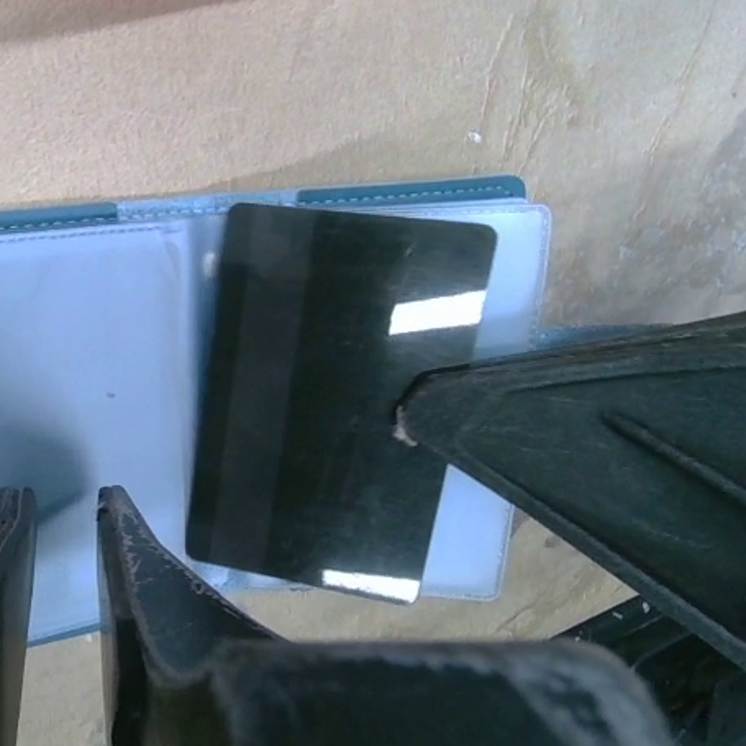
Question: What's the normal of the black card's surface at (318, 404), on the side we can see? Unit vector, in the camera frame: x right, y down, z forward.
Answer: x=0.18, y=0.21, z=-0.96

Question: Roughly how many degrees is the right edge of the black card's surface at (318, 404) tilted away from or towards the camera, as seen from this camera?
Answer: 6 degrees away

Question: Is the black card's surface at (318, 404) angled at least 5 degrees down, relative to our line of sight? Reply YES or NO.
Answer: YES

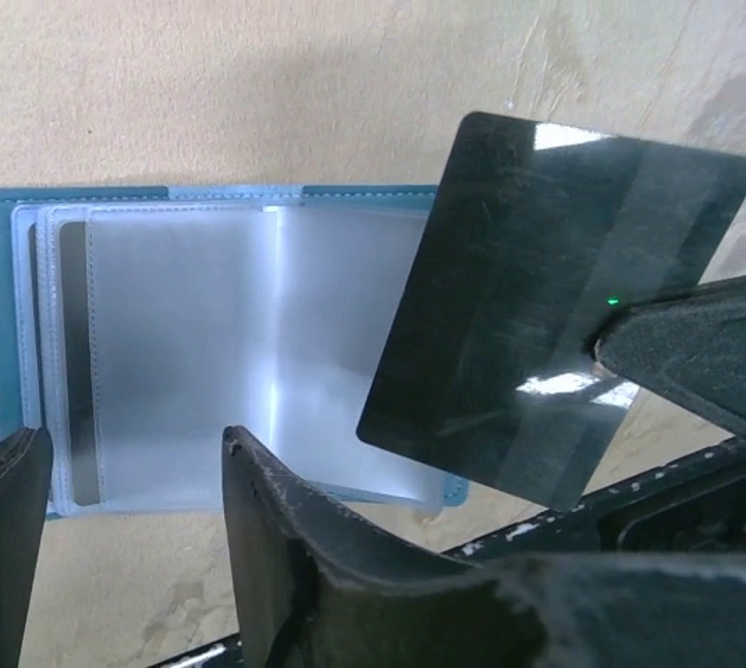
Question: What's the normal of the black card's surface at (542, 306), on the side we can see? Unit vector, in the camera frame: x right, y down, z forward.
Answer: x=-0.07, y=0.29, z=-0.95

